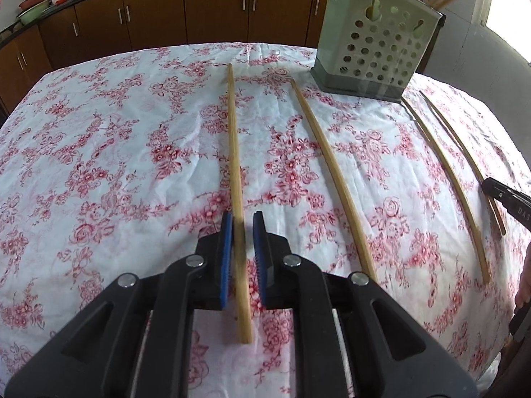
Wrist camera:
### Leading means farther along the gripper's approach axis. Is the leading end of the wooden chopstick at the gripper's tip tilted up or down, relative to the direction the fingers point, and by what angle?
up by 35°

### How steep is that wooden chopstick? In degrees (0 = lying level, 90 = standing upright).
2°

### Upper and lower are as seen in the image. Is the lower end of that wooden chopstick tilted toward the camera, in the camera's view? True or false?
true

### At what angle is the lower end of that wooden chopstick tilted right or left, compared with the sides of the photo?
right by 3°

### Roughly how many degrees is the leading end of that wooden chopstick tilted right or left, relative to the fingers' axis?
left by 4°

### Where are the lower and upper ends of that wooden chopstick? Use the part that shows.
x=246, y=344 and x=229, y=63

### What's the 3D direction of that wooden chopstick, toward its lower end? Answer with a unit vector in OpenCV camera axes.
(0.12, 0.86, -0.50)

